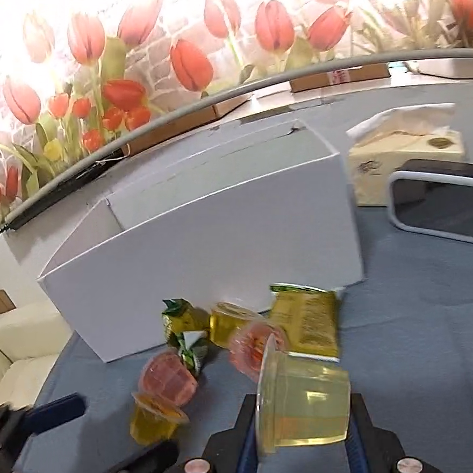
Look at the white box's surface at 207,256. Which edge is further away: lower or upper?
Lower
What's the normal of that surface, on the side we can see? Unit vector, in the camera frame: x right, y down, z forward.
[0.01, 0.46, -0.89]
